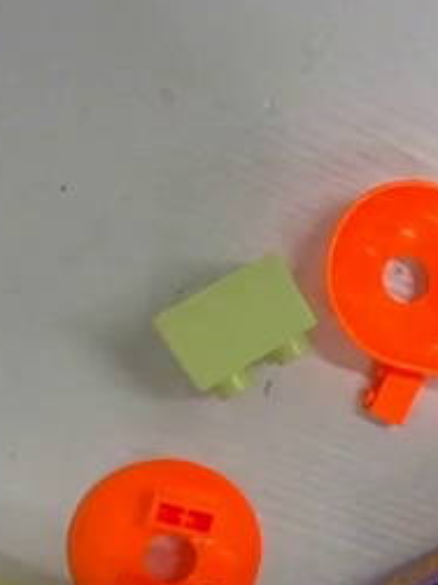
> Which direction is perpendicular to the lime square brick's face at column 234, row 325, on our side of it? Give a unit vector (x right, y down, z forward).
x=0.08, y=-0.06, z=-1.00
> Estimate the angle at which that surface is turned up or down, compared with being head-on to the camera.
1 deg up
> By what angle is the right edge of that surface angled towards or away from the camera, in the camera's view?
5 deg away
